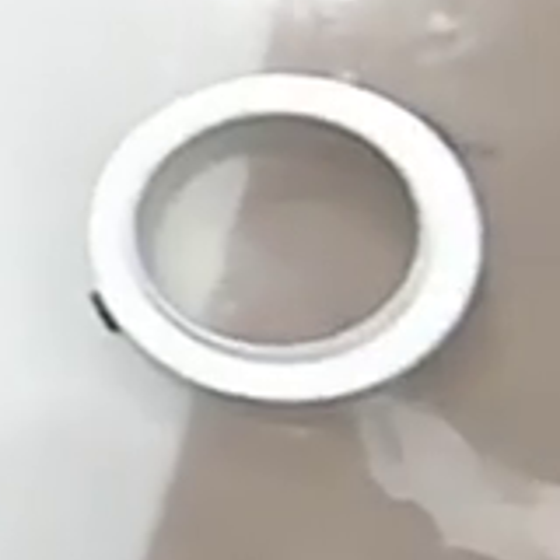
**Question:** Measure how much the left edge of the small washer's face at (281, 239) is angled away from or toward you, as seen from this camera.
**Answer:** away by 3°

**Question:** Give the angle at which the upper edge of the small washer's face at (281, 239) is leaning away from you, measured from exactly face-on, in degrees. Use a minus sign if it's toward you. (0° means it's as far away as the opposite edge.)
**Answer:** 16

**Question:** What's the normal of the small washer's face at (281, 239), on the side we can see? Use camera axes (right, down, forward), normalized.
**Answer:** [-0.06, -0.25, -0.97]

